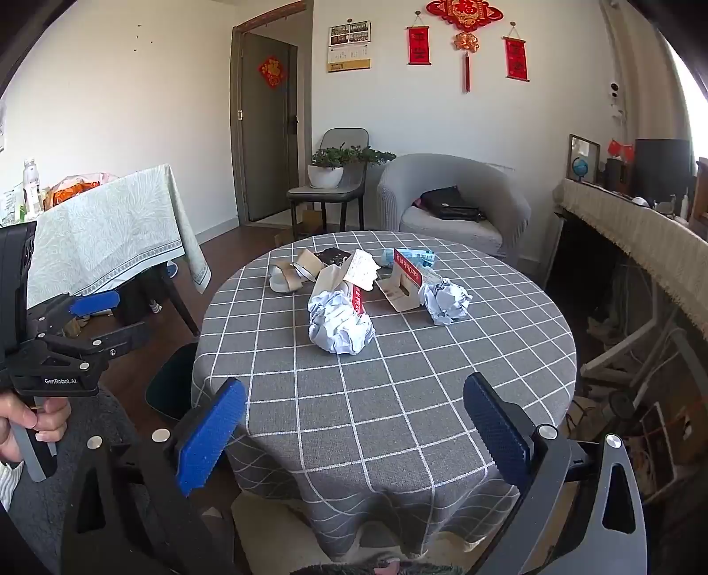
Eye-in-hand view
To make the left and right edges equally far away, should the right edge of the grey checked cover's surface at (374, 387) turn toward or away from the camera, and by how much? turn it 4° toward the camera
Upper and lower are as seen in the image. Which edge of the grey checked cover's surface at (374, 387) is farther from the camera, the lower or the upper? upper
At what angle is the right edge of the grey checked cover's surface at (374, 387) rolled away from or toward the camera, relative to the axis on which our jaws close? 0°
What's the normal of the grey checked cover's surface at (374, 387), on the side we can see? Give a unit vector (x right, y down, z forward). (0.00, -0.87, -0.50)
